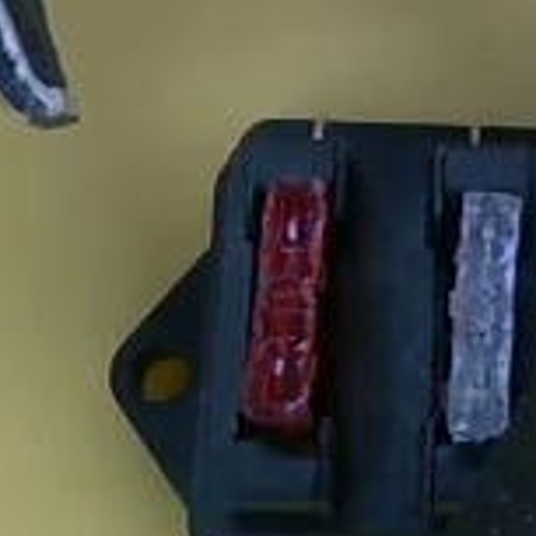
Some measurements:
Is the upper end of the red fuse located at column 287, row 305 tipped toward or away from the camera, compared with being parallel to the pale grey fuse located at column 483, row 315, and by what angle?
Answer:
Away from the camera by 1 degree.
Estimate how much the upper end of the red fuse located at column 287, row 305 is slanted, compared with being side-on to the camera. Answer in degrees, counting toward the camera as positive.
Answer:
-16
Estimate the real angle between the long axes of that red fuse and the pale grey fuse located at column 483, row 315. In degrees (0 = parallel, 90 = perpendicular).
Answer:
1 degree.
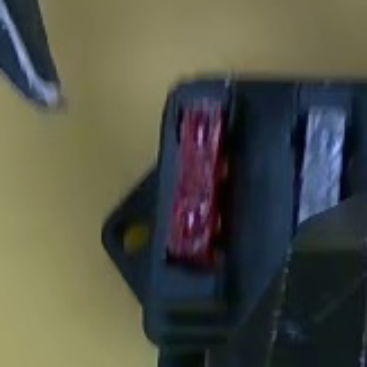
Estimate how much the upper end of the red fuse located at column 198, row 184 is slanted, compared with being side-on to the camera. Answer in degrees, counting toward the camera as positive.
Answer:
-9
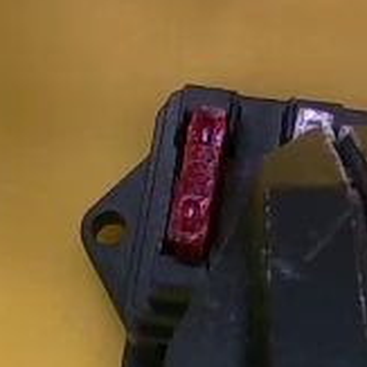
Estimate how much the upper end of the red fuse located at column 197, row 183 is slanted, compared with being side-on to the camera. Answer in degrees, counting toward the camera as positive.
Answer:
-19
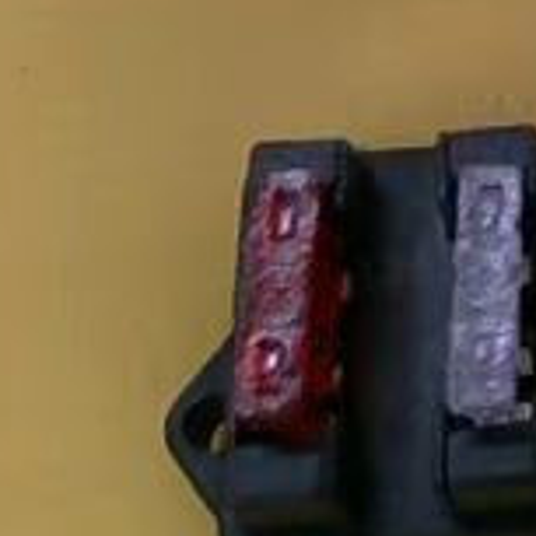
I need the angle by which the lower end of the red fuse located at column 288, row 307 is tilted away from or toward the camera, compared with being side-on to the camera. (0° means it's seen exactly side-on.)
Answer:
Toward the camera by 26 degrees.
